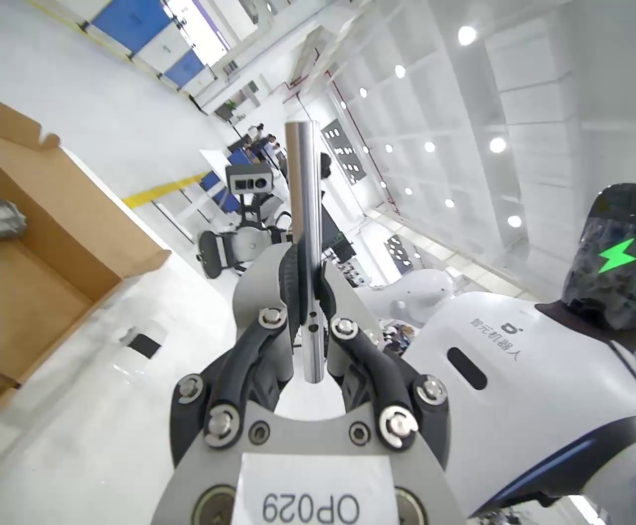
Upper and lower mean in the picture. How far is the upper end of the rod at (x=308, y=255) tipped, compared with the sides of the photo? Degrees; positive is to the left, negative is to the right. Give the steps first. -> Ends: upper (x=302, y=121); lower (x=314, y=383)
Result: 3
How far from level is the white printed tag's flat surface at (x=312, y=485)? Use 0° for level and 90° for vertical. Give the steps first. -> Normal (right, down, forward): (0.05, -0.80, -0.59)
Up: (0.82, -0.57, -0.06)
Result: 58°
